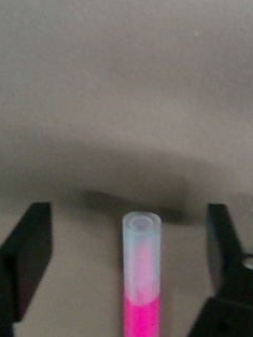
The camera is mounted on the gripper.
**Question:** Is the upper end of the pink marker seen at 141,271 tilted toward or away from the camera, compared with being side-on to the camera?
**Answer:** Toward

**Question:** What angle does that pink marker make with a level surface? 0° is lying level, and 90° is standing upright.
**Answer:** 3 degrees

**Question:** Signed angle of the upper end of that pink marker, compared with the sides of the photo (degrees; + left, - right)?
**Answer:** -1

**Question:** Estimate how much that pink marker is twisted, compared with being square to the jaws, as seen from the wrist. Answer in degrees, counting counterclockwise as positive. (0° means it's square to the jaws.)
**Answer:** -3

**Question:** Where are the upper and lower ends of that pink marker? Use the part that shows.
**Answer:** 142,212 and 140,336

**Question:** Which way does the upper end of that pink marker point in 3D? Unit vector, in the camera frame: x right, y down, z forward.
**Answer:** x=0.00, y=-0.86, z=-0.51

